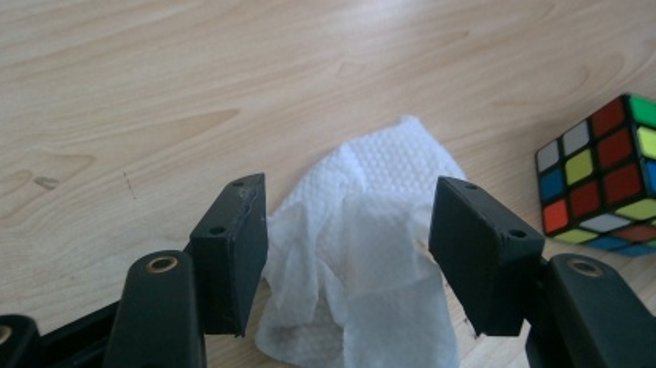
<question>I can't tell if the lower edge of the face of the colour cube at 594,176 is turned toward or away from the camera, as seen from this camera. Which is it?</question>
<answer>toward</answer>
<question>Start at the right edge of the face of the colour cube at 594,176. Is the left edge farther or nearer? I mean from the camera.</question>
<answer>farther</answer>
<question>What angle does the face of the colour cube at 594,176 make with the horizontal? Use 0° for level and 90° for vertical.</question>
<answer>89 deg</answer>
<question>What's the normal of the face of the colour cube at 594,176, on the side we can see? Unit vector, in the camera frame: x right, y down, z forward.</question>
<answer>[-0.96, -0.25, -0.11]</answer>
